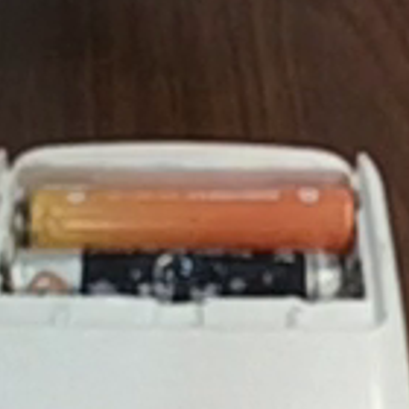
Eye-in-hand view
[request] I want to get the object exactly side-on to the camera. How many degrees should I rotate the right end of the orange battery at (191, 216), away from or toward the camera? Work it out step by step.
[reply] Ends: right (354, 216); left (27, 216)
Axis, left to right (right, down, forward): x=1.00, y=0.00, z=0.02
Result: turn it toward the camera by 1°
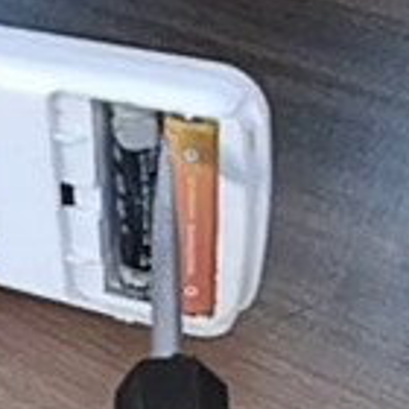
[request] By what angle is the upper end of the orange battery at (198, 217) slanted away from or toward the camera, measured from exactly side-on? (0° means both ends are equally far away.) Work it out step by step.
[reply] Ends: upper (194, 116); lower (201, 317)
Axis, lower to upper (right, down, forward): x=-0.02, y=-0.79, z=-0.61
Result: toward the camera by 39°
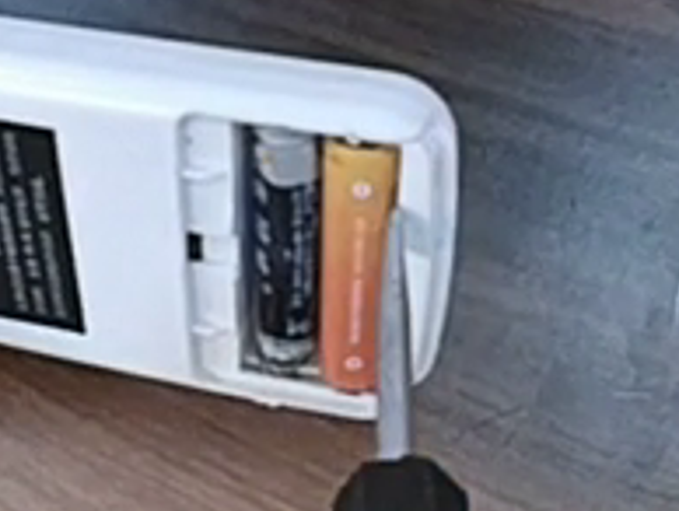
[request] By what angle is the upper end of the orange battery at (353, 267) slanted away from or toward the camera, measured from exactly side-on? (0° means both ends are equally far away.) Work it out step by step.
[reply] Ends: upper (361, 143); lower (347, 390)
Axis, lower to upper (right, down, forward): x=0.04, y=-0.78, z=-0.63
Result: toward the camera by 40°
